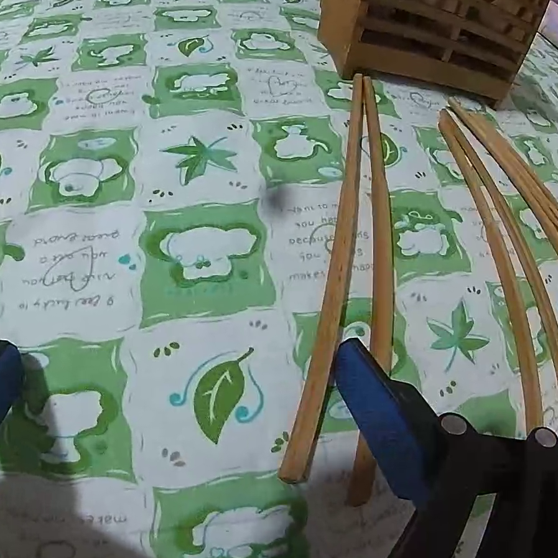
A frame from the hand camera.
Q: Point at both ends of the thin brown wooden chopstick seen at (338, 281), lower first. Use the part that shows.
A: (287, 482) and (356, 74)
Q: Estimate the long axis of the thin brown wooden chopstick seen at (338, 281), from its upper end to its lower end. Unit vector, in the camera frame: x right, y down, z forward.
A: [-0.22, 0.84, -0.49]
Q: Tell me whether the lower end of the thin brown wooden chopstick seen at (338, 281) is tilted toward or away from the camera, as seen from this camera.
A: Toward
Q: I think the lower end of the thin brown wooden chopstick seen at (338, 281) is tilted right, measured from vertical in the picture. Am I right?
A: No
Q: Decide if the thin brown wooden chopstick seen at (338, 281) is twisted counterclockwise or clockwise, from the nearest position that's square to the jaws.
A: Clockwise
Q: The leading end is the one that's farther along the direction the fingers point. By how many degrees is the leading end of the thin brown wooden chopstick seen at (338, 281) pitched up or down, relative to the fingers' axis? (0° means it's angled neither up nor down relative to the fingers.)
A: 42 degrees up
